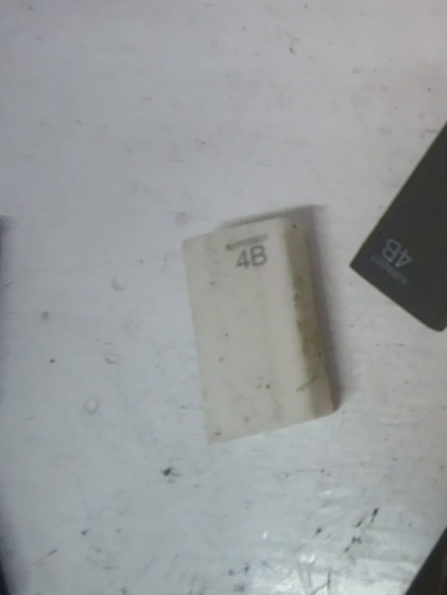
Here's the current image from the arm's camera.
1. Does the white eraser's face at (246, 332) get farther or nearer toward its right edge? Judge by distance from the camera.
nearer
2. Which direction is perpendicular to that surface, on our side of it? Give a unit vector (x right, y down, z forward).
x=-0.61, y=-0.09, z=-0.79
